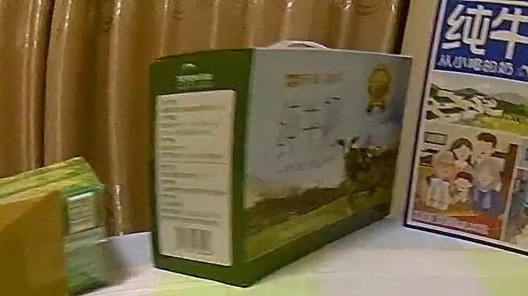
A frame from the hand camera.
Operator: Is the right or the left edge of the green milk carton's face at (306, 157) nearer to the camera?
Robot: The left edge.
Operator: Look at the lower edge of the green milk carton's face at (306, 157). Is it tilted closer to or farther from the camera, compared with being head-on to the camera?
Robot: Farther from the camera.
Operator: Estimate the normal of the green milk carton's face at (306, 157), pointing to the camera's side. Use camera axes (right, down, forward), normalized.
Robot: x=0.77, y=0.09, z=-0.63
